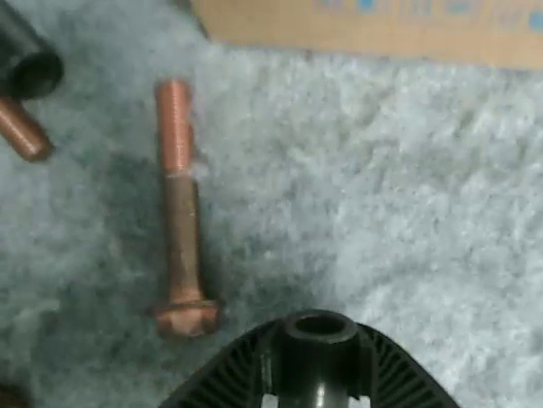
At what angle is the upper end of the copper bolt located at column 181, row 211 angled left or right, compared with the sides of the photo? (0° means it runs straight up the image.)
5 degrees left
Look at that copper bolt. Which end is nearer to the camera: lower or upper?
lower
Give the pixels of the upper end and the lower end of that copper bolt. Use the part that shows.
column 170, row 79 and column 190, row 336
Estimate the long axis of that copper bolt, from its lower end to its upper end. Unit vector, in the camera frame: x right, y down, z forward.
(-0.09, -0.97, 0.22)
